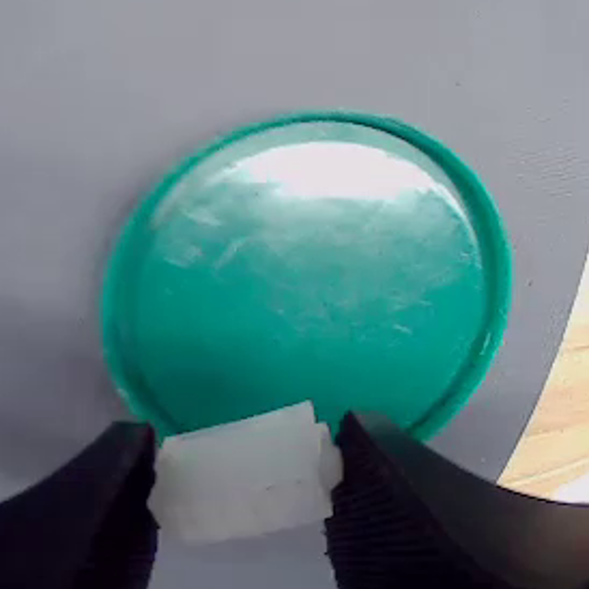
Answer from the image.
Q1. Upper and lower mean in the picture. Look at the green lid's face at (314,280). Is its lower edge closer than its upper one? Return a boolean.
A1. false

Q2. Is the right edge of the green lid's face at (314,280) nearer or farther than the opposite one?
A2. farther

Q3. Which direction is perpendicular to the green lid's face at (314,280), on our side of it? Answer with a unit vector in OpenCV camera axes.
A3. [0.11, 0.26, -0.96]

